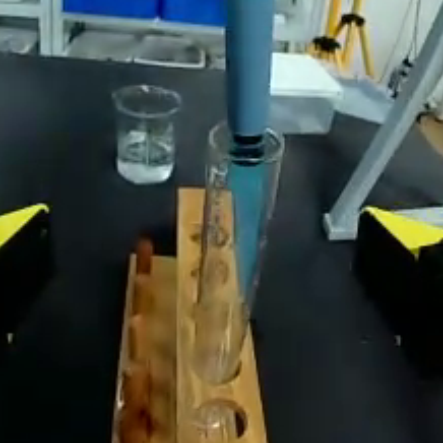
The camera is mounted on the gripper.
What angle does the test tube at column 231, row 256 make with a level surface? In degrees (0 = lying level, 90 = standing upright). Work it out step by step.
Ends: upper column 248, row 127; lower column 211, row 382
Axis, lower to upper (right, down, forward): x=0.08, y=-0.76, z=-0.64
Up: x=0.12, y=-0.74, z=-0.66
Result: 87°
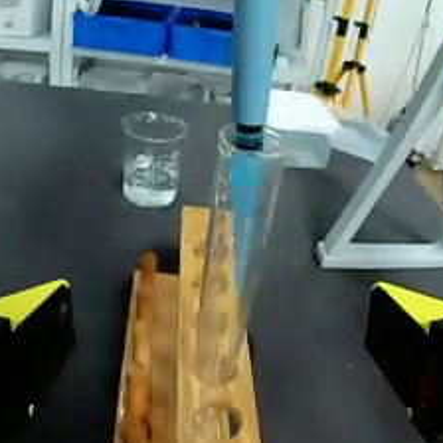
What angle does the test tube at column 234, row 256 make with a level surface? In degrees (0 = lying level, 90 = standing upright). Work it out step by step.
Ends: upper column 258, row 127; lower column 209, row 383
Axis, lower to upper (right, down, forward): x=0.12, y=-0.80, z=-0.59
Up: x=0.15, y=-0.79, z=-0.59
Result: 88°
